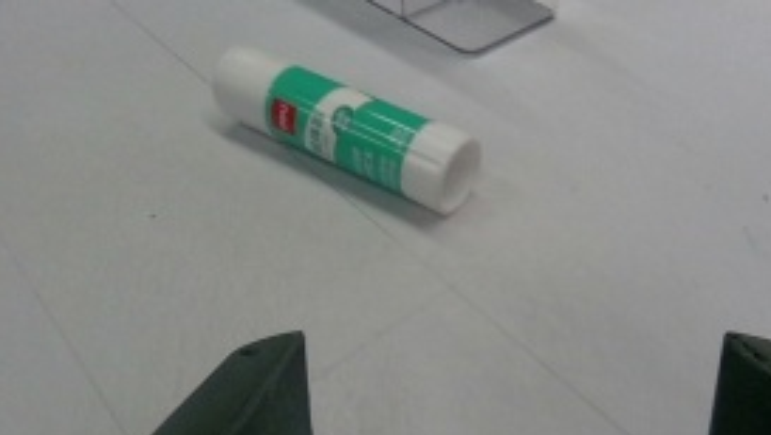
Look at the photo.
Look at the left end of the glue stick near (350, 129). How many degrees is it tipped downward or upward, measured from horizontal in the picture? up by 24 degrees
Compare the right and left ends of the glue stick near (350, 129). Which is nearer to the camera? right
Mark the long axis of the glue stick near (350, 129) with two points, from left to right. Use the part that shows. (215, 70) and (471, 182)
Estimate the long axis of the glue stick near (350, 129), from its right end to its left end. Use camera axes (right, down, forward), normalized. x=-0.80, y=-0.37, z=0.47
